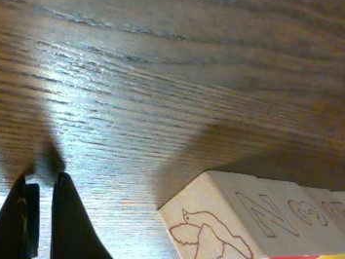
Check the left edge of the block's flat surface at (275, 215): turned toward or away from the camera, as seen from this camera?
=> toward the camera
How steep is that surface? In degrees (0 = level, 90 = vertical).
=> 86°
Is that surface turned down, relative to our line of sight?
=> no
